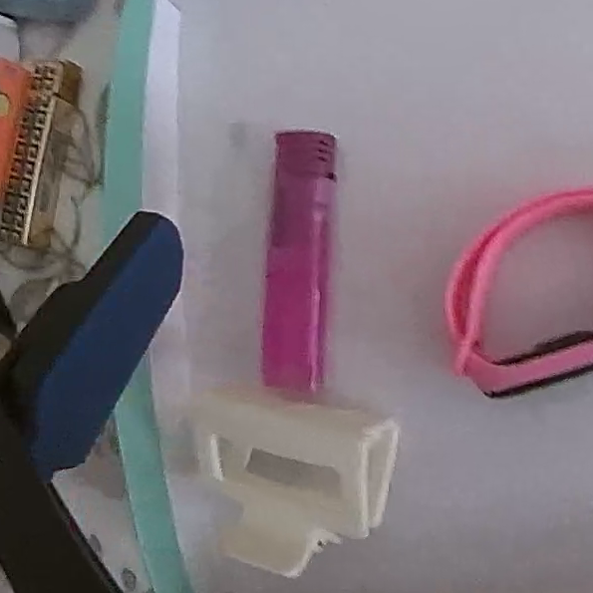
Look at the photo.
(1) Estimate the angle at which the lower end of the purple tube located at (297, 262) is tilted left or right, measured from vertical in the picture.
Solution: Left by 3 deg.
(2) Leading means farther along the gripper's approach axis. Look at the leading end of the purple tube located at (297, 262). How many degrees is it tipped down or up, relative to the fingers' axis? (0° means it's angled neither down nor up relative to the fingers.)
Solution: Up by 51 deg.
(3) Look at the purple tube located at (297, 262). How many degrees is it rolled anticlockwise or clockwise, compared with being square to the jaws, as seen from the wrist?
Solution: Clockwise by 1 deg.
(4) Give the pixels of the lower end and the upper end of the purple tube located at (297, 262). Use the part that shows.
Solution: (292, 391) and (305, 131)
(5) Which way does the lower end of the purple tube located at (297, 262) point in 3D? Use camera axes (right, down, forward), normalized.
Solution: x=-0.06, y=1.00, z=0.01
